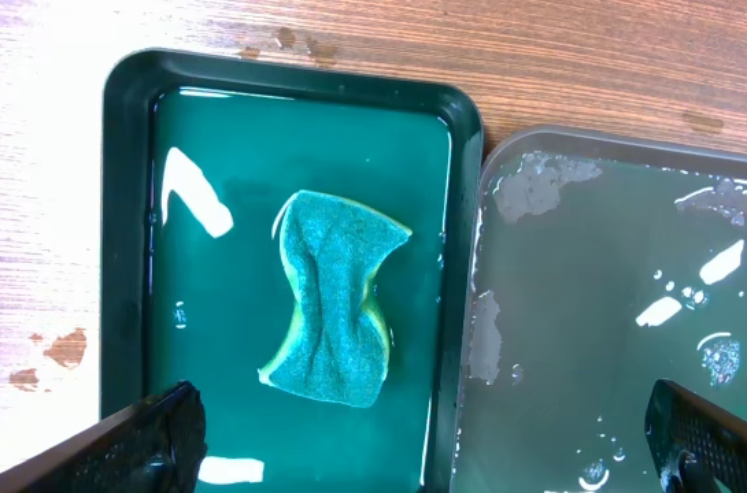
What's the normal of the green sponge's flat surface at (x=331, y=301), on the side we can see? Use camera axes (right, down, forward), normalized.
(0.03, 0.11, -0.99)

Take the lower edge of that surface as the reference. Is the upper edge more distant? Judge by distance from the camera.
No

